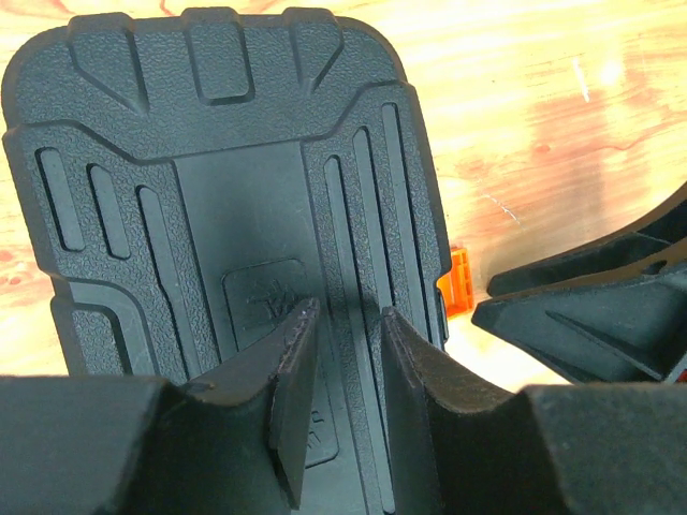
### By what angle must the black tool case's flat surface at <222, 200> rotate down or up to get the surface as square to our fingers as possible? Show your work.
Normal (right, down, forward): [0.23, 0.11, -0.97]
Fingers: [0.03, -0.76, 0.65]
Result: Turn it down by 43 degrees.

